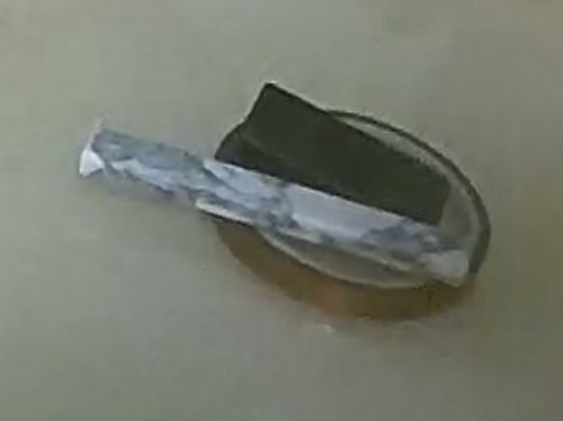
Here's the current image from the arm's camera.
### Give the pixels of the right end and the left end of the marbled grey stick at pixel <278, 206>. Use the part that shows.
<470, 267> and <84, 146>

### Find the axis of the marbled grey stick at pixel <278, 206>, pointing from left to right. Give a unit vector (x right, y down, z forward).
(0.96, 0.29, 0.01)

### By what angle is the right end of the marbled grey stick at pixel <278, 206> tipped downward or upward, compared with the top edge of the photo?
17° downward.

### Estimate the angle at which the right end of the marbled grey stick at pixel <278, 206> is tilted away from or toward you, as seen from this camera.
1° away from me.

